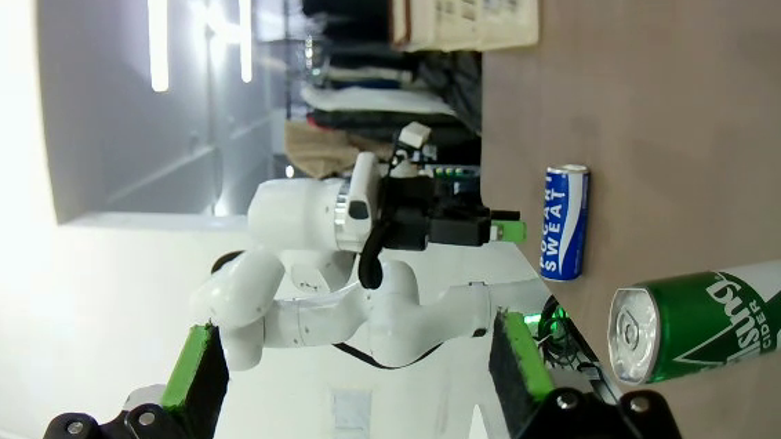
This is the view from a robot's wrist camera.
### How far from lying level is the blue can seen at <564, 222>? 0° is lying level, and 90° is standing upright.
1°

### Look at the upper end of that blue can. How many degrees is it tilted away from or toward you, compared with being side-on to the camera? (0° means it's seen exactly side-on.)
toward by 10°

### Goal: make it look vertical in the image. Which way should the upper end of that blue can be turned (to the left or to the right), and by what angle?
turn it left by 5°

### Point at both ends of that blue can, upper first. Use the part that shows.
<568, 164> and <557, 280>

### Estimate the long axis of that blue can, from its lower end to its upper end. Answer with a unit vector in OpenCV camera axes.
[0.04, -0.98, -0.19]

